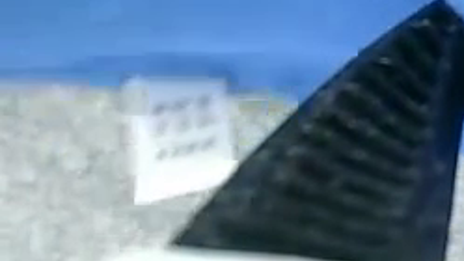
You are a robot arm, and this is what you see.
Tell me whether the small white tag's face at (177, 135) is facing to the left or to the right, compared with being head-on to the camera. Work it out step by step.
Normal (right, down, forward): (-0.19, 0.56, -0.81)
Result: to the left
